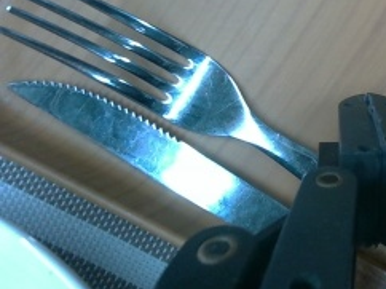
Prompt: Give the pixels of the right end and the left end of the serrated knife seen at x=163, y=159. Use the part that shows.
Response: x=277, y=228 and x=21, y=73

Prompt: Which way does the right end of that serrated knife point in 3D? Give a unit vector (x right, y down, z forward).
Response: x=0.81, y=0.54, z=-0.24

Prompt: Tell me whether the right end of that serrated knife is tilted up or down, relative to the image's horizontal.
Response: Down

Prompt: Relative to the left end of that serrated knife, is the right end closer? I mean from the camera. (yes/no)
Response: Yes

